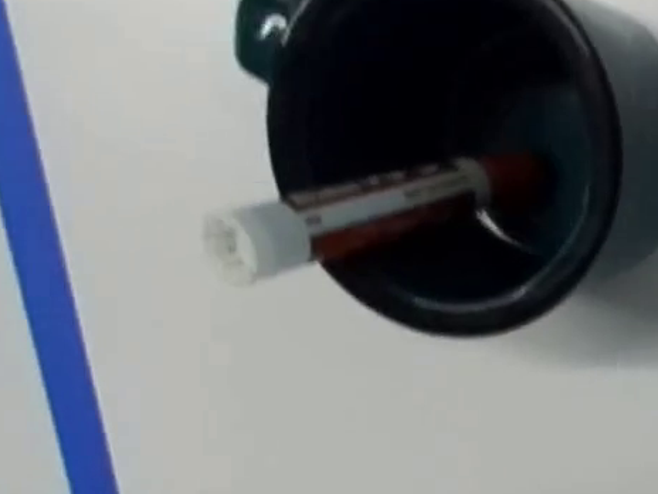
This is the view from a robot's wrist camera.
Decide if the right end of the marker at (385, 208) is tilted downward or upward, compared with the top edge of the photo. Up.
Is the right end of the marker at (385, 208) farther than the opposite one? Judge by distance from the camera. Yes.
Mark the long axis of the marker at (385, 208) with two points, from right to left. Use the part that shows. (546, 165) and (208, 256)
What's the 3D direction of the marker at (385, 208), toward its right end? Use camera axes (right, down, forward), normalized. x=0.68, y=-0.25, z=0.69
